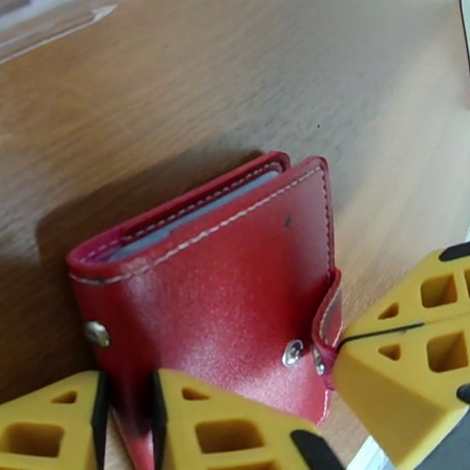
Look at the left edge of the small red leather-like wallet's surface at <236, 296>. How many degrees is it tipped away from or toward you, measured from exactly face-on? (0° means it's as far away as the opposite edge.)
Toward me by 48°.
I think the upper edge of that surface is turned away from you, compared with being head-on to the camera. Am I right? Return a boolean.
False
